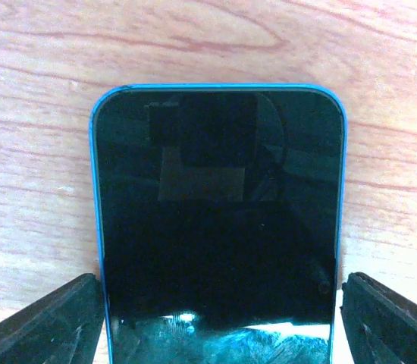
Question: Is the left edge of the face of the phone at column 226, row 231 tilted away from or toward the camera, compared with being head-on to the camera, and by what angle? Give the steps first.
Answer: Normal (right, down, forward): (0.02, 0.17, -0.98)
Result: 5 degrees toward

